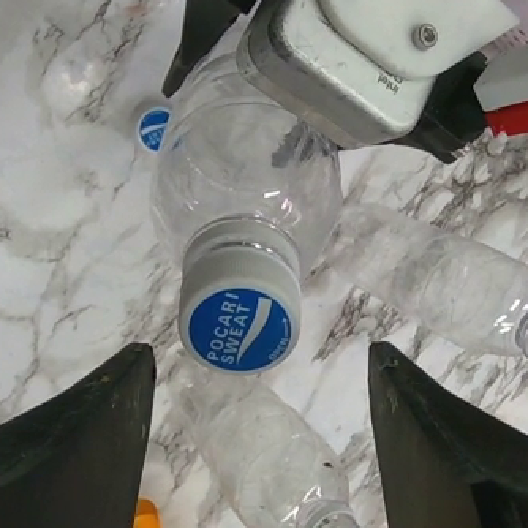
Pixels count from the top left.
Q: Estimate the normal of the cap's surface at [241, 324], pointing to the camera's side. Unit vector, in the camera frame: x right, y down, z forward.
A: (0.03, 0.48, -0.88)
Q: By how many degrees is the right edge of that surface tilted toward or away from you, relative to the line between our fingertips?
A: Away by 3°.
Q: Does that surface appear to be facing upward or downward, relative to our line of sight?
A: Down.
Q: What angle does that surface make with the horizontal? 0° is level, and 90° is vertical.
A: 27°.
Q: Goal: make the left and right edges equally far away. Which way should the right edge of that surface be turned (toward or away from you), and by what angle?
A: 0°.
